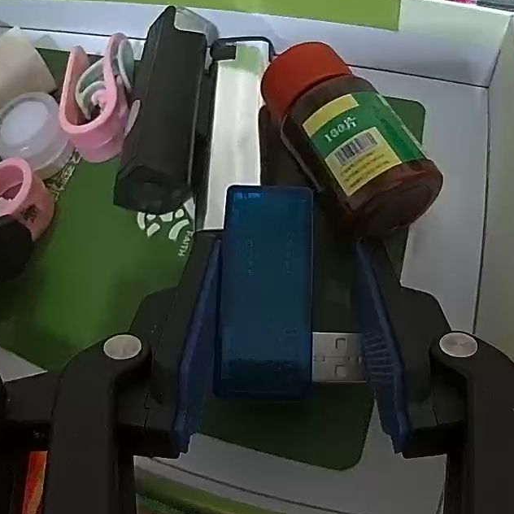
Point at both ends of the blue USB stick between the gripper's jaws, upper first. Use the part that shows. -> (271, 185) and (261, 401)
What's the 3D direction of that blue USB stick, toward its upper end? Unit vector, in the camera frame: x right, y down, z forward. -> x=0.05, y=-0.96, z=0.26
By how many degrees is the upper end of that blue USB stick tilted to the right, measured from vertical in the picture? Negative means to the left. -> 3
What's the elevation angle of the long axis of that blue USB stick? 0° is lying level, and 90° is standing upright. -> 8°.
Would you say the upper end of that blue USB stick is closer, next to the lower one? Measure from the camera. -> No.
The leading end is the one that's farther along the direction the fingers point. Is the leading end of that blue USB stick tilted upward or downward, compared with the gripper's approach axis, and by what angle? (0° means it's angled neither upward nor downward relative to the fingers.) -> 45° upward.
